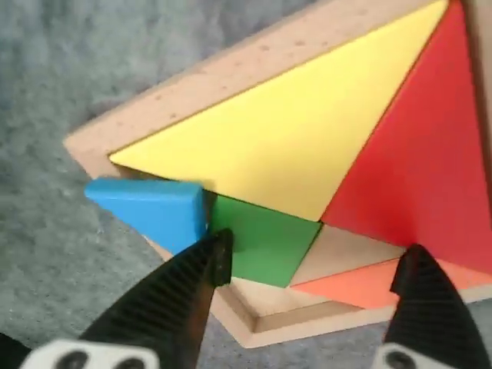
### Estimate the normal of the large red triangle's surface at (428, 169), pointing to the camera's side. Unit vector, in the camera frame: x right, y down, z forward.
x=-0.05, y=0.63, z=-0.77

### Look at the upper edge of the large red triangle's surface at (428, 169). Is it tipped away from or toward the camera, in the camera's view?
toward

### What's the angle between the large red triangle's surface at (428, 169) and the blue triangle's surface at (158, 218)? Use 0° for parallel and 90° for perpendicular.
11 degrees

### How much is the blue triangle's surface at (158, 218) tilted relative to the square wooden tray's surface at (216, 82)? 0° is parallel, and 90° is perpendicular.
12 degrees

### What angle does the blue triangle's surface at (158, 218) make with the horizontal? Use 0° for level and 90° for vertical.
13 degrees

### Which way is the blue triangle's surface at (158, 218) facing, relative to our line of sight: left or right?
left

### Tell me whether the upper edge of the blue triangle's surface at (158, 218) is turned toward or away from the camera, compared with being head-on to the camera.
toward

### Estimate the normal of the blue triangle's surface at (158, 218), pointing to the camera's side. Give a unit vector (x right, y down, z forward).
x=-0.09, y=0.76, z=-0.64

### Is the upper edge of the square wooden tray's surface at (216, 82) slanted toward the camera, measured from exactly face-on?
yes

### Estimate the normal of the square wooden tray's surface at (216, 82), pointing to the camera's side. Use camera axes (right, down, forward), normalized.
x=-0.06, y=0.62, z=-0.79

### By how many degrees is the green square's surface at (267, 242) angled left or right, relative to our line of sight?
3 degrees left

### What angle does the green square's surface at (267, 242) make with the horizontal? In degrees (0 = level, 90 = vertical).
3 degrees

